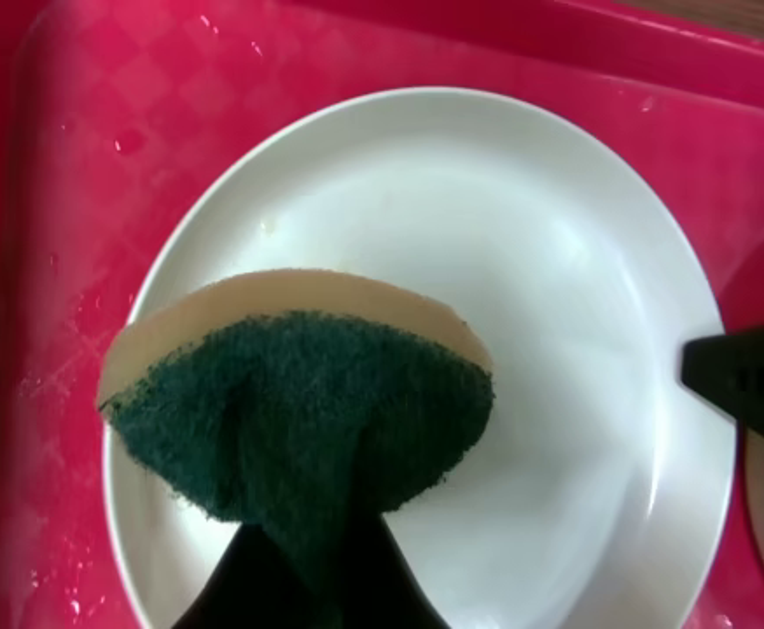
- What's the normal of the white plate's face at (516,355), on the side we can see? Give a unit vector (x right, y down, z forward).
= x=0.37, y=-0.01, z=-0.93
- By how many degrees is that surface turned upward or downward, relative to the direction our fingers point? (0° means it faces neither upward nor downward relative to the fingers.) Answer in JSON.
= {"direction": "up", "degrees": 26}
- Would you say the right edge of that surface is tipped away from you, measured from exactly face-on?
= yes
